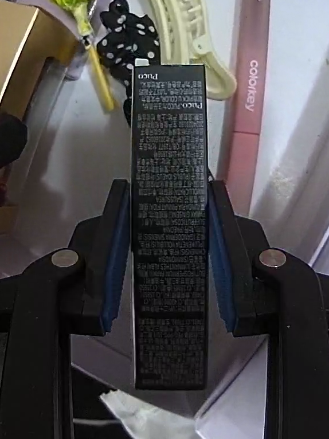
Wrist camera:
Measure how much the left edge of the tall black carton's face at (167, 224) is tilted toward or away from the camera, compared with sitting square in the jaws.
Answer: 2 degrees away
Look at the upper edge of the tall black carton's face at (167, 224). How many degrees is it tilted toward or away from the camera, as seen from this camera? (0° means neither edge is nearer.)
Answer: 3 degrees toward
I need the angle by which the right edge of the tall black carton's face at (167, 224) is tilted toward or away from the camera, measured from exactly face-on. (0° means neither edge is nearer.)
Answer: 2 degrees toward
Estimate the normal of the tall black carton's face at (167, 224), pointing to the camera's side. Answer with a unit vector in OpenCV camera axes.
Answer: x=-0.04, y=0.04, z=-1.00
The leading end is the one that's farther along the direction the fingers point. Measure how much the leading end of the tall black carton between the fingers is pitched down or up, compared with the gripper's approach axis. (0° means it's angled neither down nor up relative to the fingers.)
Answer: 57 degrees up
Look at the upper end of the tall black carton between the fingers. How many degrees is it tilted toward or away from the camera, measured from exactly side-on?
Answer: 5 degrees toward
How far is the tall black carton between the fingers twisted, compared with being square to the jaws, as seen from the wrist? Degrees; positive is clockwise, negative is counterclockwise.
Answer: 0
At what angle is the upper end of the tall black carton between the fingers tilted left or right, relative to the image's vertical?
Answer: 0 degrees
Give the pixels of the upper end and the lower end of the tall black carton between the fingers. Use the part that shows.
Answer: (169, 65) and (171, 391)
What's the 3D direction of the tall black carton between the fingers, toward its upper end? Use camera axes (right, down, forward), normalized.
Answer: x=0.00, y=-1.00, z=-0.04
